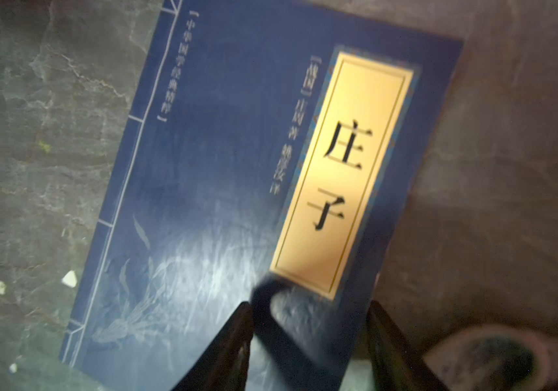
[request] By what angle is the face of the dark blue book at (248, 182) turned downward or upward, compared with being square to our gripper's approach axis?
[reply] 26° upward
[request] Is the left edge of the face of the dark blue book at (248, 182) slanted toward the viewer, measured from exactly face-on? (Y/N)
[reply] N
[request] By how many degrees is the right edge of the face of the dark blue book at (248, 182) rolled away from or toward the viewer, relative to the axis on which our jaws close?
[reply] 8° toward the viewer
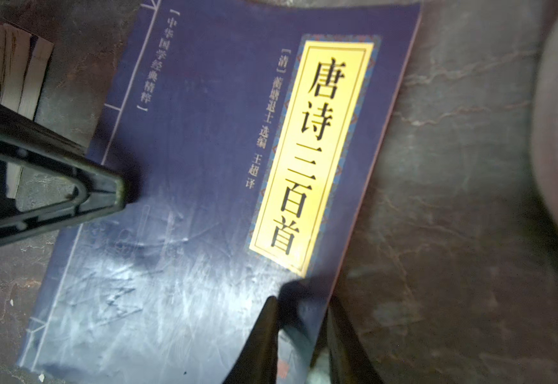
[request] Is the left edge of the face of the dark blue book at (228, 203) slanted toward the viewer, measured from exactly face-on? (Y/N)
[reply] N
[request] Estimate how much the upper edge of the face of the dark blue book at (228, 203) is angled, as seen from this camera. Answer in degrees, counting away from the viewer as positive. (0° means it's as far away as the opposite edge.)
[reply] -3
